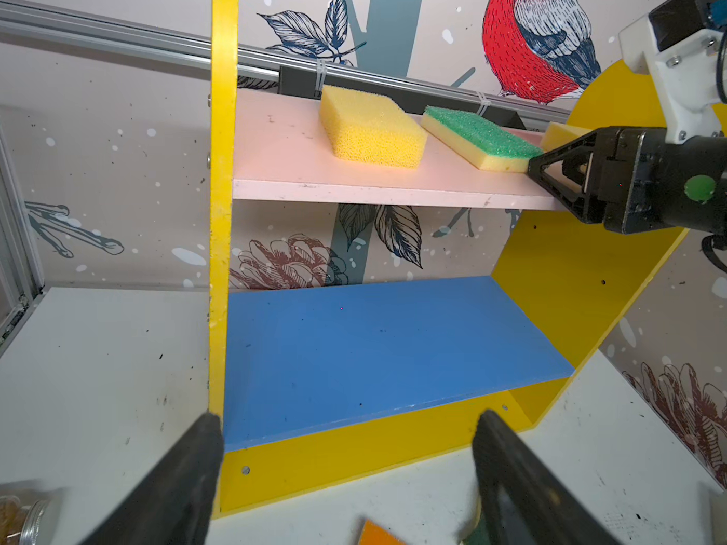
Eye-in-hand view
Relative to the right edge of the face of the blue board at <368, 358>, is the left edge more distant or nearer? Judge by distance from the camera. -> nearer
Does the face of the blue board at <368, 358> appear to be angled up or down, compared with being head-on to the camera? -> up
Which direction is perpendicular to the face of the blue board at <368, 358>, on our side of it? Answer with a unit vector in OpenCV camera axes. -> (0.22, -0.77, -0.60)
